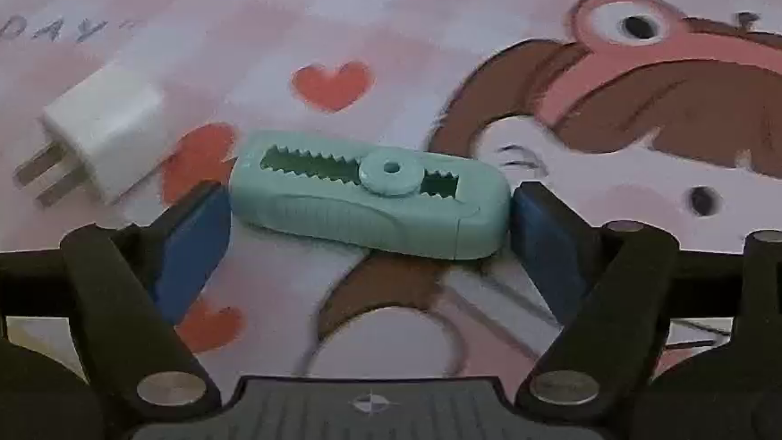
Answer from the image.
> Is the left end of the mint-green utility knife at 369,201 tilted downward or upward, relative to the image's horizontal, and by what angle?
upward by 9°
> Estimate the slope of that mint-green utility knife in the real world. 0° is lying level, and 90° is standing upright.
1°
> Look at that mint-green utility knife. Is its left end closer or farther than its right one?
farther
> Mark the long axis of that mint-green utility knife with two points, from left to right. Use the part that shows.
230,176 and 508,222
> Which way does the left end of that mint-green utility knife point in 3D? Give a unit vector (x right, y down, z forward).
[-0.98, -0.16, 0.15]
